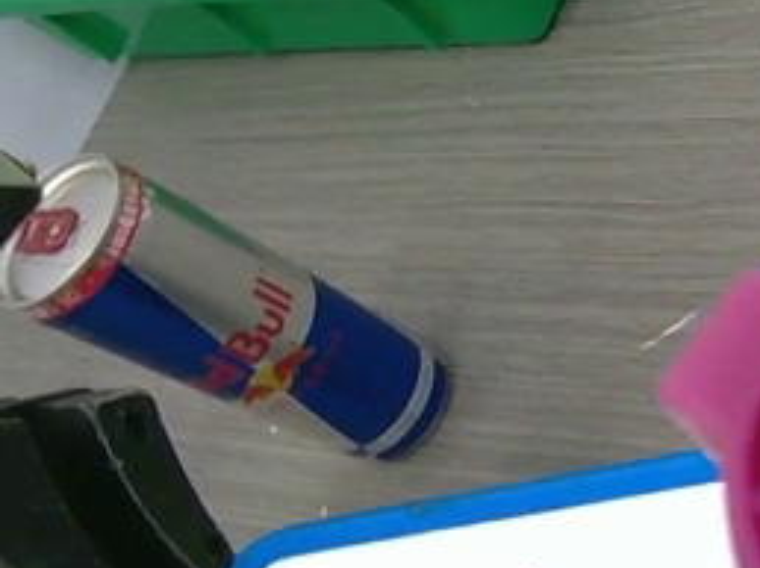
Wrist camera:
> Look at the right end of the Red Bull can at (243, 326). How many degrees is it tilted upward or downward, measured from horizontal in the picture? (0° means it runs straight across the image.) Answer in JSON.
{"direction": "down", "degrees": 26}
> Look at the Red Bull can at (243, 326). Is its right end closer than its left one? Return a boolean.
false
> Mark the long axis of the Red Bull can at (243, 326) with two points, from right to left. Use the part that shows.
(437, 422) and (9, 211)
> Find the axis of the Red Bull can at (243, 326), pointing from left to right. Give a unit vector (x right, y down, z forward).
x=0.73, y=0.46, z=0.51
